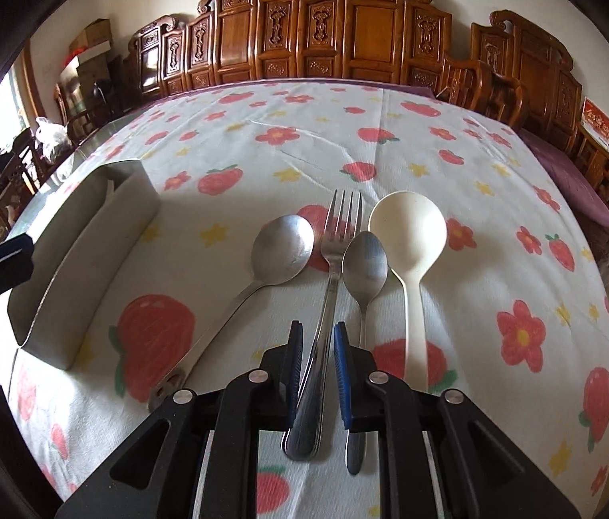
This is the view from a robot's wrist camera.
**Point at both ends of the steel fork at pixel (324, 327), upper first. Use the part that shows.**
(344, 190) and (301, 461)

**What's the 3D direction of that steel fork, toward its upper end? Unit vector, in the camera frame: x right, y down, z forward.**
x=0.19, y=-0.81, z=0.56

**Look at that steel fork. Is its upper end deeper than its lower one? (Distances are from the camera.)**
yes

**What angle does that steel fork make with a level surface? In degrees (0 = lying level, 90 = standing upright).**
1°

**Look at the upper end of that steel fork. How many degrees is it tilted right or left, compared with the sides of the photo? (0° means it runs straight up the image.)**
right by 9°

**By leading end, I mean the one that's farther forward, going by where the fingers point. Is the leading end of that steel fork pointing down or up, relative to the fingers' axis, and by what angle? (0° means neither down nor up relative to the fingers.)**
up by 42°

